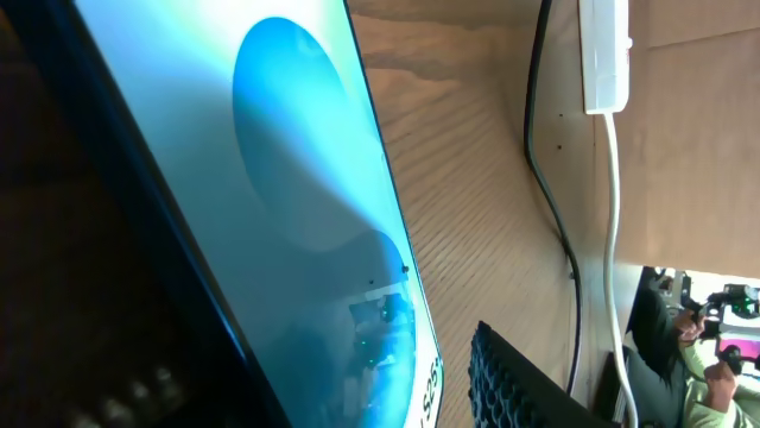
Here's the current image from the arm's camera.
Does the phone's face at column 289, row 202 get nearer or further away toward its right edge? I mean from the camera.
Further away

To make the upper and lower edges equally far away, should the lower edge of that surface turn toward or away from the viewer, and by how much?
Turn it away from the viewer by 6 degrees

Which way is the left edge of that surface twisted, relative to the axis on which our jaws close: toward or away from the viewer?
Toward the viewer

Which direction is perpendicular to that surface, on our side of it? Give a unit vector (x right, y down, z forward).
[0.81, -0.05, -0.58]

